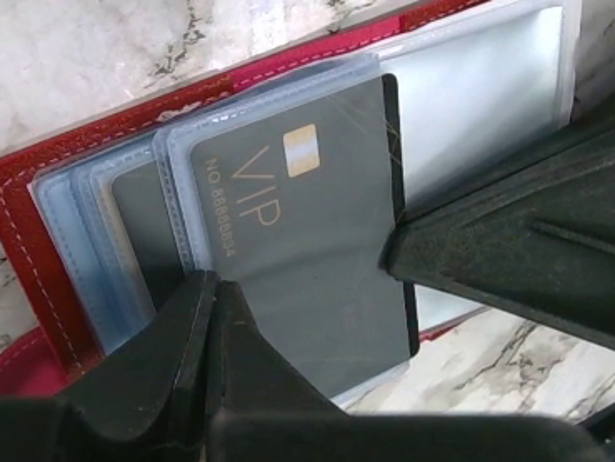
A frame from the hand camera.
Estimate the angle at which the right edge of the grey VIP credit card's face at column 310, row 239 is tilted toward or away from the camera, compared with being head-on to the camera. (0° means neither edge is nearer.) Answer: away by 33 degrees
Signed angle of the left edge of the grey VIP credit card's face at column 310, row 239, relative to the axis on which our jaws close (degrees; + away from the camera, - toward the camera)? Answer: -24
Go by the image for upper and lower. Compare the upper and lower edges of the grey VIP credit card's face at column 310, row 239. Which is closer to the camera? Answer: upper
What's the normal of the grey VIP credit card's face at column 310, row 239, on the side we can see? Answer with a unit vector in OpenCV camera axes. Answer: (0.49, 0.36, -0.79)
